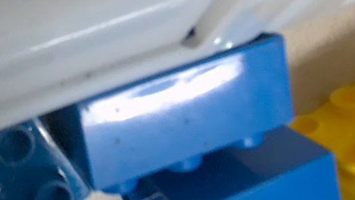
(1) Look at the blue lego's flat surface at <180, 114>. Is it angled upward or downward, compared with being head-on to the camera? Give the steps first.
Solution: Normal (right, down, forward): [0.51, 0.35, -0.79]
Result: Down.
